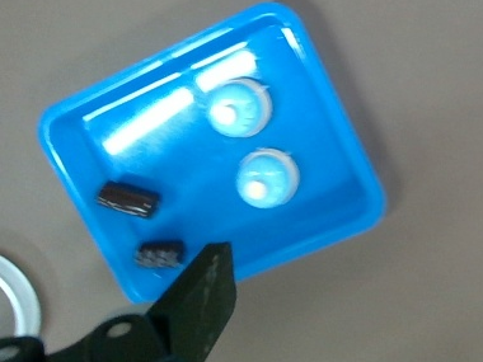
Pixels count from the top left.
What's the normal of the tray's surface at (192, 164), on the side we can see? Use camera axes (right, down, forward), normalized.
[-0.38, 0.35, -0.86]
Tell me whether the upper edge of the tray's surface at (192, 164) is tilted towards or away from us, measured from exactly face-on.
towards
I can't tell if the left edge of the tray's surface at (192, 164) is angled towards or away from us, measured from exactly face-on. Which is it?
away
